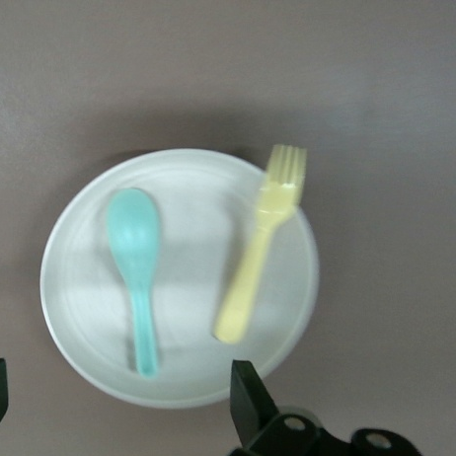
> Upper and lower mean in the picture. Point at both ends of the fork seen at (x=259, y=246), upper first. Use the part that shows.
(x=296, y=147) and (x=222, y=341)
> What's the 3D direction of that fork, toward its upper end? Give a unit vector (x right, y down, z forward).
[0.28, -0.88, -0.38]
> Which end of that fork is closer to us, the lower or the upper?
upper
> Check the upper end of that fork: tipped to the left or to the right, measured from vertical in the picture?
right
